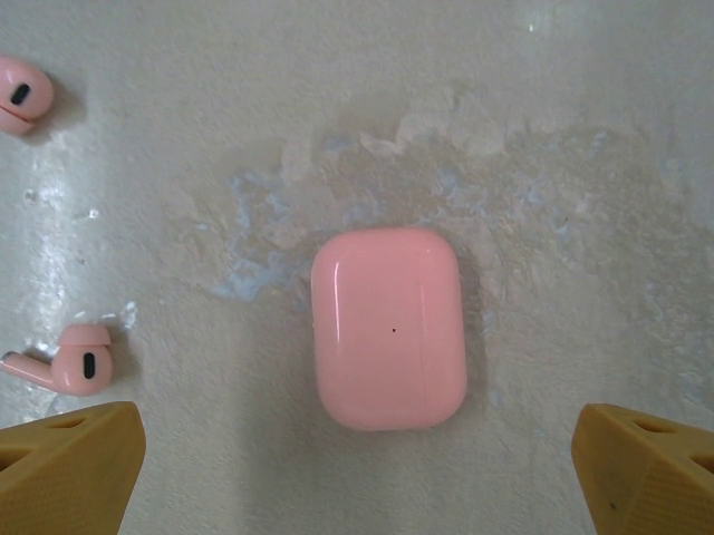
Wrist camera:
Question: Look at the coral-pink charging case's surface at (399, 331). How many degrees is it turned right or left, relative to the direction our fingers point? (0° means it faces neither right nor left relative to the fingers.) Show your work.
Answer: Normal (right, down, forward): (0.06, -0.06, -1.00)
Fingers: (0.01, -0.46, 0.89)
Result: Right by 5 degrees

